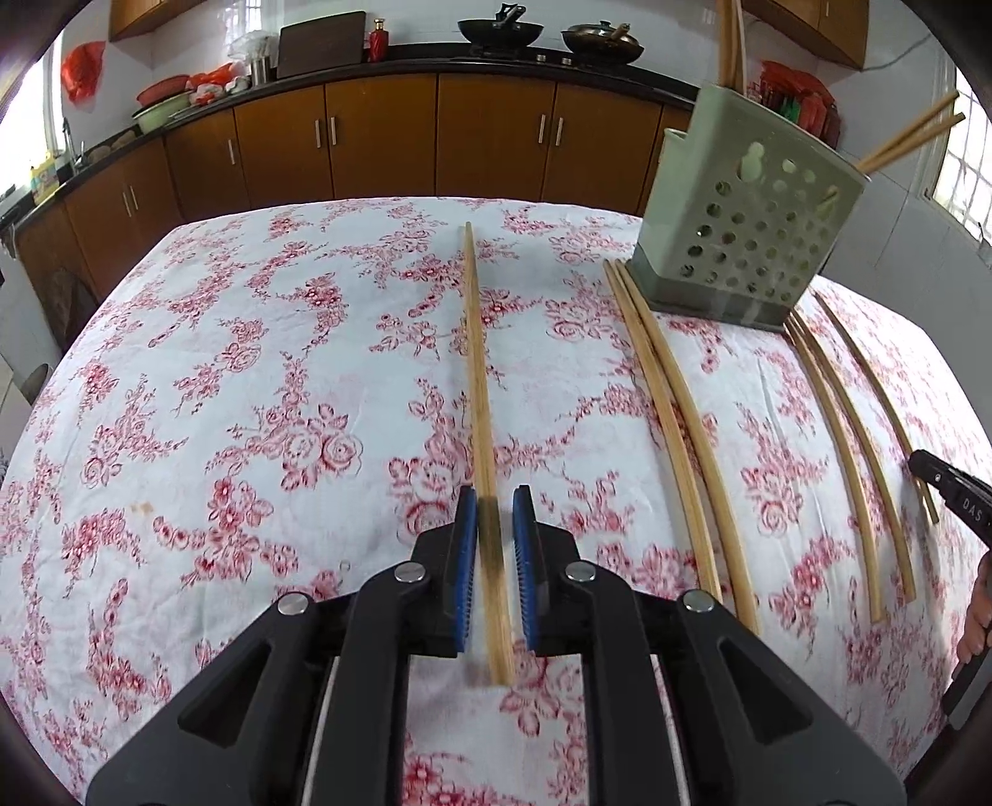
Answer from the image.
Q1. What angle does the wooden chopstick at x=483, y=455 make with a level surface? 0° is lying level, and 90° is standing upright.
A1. 0 degrees

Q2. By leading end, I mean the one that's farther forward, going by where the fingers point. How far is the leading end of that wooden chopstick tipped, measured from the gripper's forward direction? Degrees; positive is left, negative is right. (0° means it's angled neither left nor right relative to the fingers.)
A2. 6

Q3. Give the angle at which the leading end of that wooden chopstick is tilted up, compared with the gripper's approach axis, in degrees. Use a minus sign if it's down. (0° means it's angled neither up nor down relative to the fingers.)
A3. 37

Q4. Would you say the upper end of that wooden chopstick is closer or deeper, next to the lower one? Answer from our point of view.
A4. deeper

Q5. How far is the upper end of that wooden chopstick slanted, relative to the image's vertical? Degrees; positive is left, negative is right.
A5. 4

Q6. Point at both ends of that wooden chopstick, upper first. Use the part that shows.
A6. x=467, y=222 and x=503, y=685

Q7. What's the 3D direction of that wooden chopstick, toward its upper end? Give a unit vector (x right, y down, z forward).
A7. (-0.08, -0.79, 0.61)

